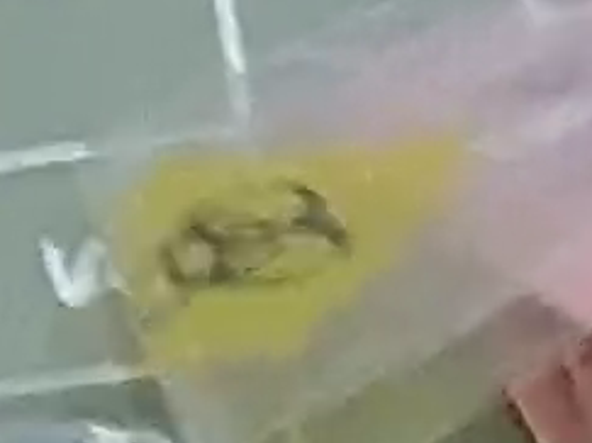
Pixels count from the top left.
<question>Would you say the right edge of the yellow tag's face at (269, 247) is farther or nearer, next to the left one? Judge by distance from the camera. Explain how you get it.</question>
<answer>Normal (right, down, forward): x=-0.42, y=-0.78, z=-0.45
Result: Nearer</answer>
